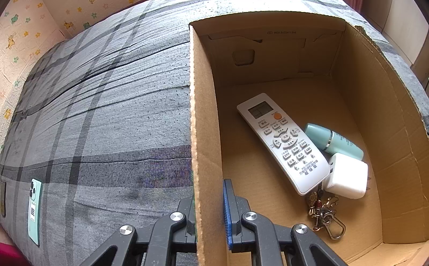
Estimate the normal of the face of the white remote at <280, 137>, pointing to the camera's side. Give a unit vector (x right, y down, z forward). x=-0.22, y=-0.54, z=-0.81
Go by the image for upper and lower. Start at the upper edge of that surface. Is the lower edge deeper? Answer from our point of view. No
